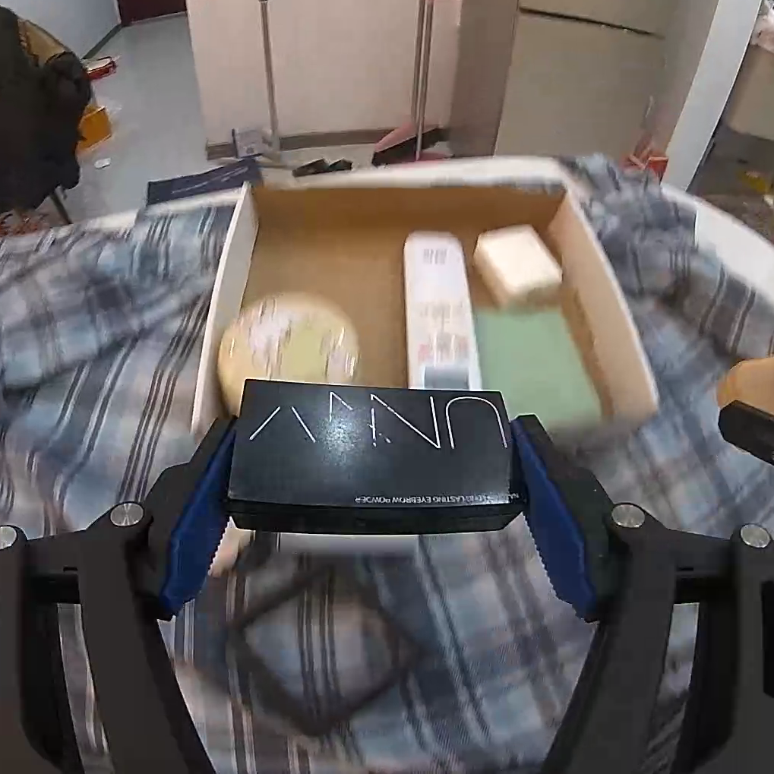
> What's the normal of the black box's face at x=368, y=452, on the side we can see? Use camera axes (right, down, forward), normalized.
x=0.16, y=-0.52, z=-0.84
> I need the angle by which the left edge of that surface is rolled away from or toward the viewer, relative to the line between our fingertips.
7° toward
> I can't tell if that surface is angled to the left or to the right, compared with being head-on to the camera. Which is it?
right
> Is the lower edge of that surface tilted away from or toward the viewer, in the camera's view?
toward
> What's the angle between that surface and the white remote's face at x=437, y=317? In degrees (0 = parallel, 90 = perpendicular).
5°
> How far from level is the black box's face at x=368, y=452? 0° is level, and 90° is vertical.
6°
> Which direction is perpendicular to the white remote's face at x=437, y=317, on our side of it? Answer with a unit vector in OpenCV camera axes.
x=0.08, y=-0.50, z=-0.86
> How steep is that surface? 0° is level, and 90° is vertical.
1°
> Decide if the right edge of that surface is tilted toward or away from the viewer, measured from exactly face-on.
away
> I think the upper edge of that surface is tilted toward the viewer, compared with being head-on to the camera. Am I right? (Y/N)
N
